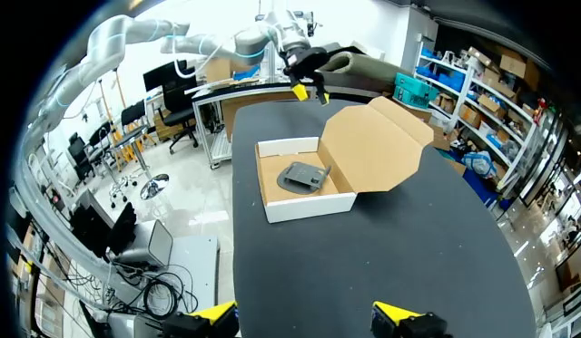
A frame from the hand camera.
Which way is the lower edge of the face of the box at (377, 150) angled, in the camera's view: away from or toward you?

Toward.

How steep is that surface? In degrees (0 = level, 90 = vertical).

44°.

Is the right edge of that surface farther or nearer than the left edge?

Nearer.

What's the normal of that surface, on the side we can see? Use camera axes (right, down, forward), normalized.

(-0.67, -0.48, -0.56)

